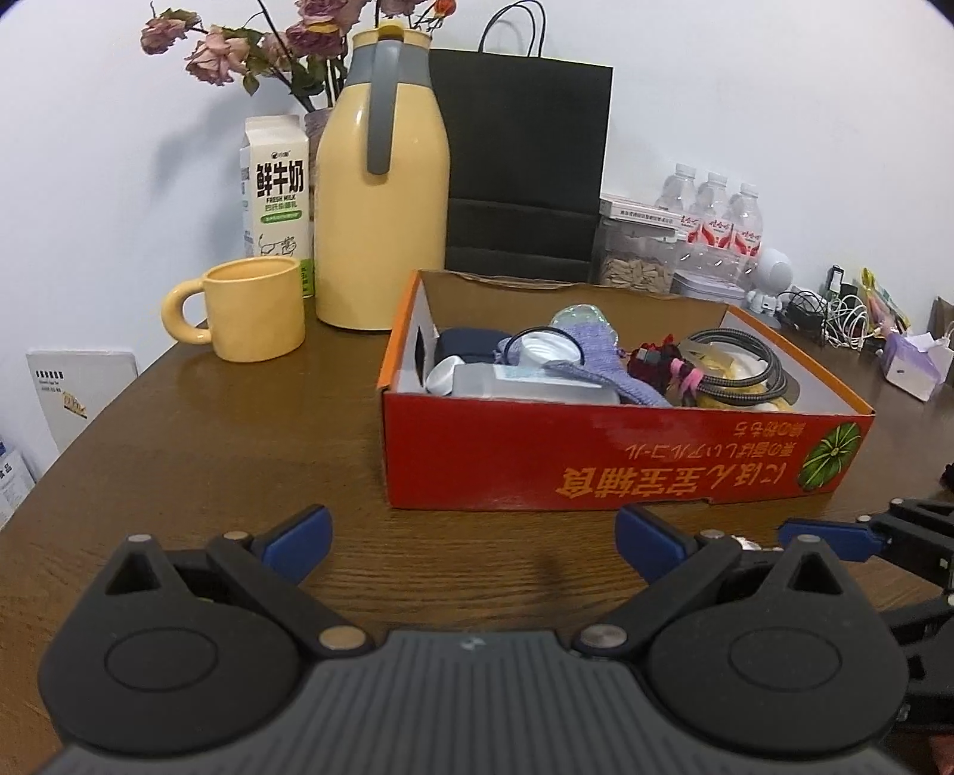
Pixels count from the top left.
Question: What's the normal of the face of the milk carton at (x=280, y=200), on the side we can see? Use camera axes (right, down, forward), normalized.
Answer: (0.60, 0.40, -0.69)

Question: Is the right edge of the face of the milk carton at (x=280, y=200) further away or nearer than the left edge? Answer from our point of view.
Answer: Further away

